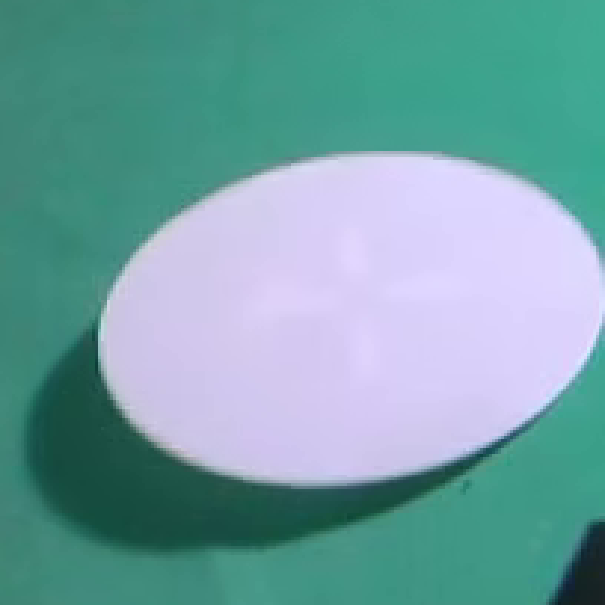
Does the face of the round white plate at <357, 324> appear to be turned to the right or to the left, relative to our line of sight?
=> To the left.
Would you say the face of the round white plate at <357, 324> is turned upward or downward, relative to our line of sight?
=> Upward.
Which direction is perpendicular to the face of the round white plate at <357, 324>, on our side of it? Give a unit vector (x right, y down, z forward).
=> [-0.19, -0.74, -0.64]
